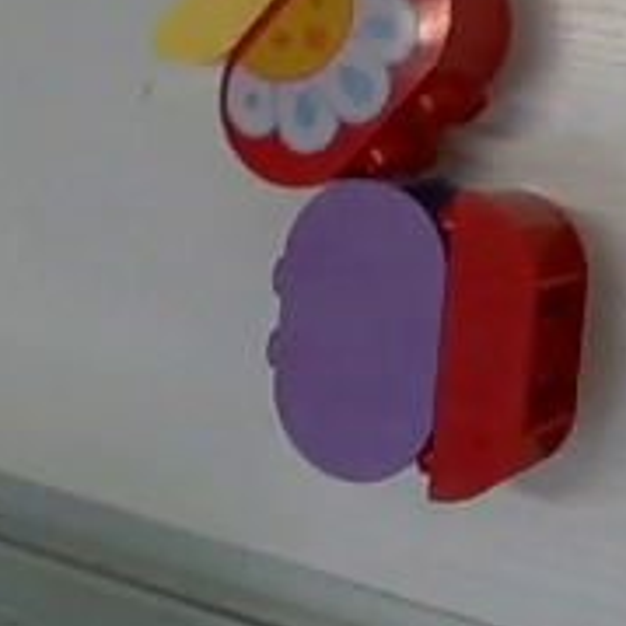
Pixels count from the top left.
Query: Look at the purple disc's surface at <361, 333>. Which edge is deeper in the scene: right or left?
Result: the left edge
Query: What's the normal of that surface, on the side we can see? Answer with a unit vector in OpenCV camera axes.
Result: (-0.50, 0.07, -0.86)
